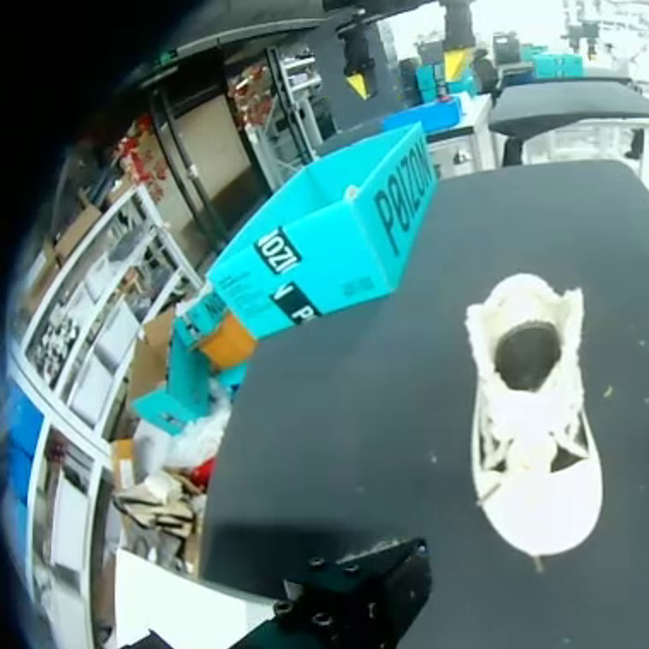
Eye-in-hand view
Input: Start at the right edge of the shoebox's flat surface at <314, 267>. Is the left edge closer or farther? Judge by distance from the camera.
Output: farther
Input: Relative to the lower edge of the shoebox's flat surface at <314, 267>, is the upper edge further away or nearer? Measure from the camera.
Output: nearer
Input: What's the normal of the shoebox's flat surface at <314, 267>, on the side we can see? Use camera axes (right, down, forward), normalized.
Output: x=-0.25, y=0.70, z=-0.67
